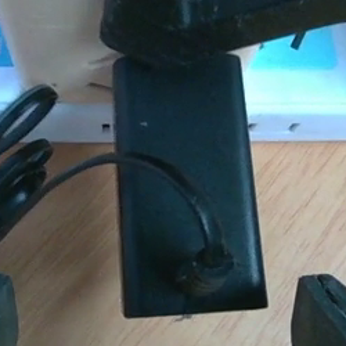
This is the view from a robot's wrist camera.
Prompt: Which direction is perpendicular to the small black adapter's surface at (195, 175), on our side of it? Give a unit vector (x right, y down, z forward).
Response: (0.09, -0.16, -0.98)

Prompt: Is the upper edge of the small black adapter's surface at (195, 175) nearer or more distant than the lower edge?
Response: More distant

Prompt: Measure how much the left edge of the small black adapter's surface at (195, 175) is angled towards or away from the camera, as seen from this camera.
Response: Towards by 8°

